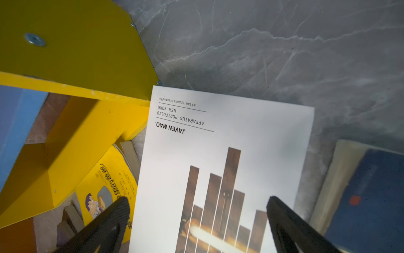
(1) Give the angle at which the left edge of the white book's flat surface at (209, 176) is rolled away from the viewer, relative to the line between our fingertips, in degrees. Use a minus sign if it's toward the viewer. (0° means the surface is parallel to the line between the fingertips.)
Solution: 24
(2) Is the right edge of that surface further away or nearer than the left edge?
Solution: Nearer
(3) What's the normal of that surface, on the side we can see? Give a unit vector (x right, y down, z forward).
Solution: x=-0.37, y=0.01, z=-0.93
